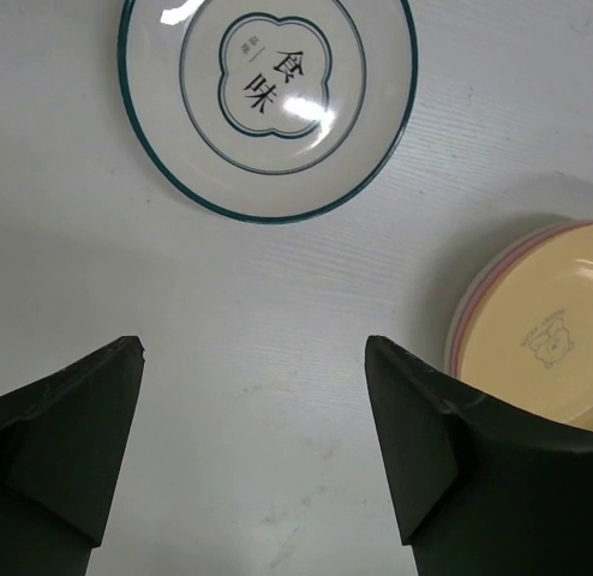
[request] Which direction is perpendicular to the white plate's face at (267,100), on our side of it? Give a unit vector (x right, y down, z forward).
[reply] x=0.23, y=0.27, z=-0.93
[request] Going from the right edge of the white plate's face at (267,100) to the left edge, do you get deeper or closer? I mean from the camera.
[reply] closer
